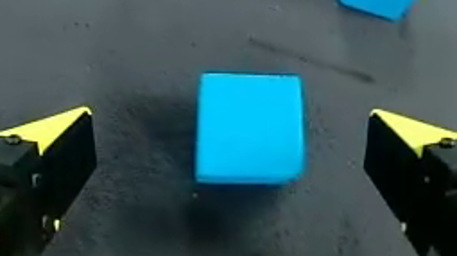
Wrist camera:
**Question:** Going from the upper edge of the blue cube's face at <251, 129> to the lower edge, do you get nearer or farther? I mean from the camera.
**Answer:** nearer

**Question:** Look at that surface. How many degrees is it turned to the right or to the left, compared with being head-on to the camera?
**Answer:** 8 degrees right

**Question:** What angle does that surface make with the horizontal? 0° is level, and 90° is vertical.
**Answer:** 1 degree

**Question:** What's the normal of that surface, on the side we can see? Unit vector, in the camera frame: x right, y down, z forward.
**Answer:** (0.08, -0.22, -0.97)

